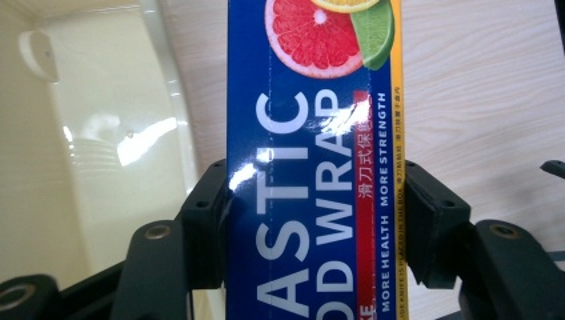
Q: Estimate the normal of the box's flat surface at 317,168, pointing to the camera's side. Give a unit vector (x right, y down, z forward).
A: (0.01, -0.08, -1.00)
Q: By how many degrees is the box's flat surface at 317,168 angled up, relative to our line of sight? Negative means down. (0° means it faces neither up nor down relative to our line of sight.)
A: 3
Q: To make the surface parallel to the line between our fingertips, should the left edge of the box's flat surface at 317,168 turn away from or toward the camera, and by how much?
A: 0 degrees.
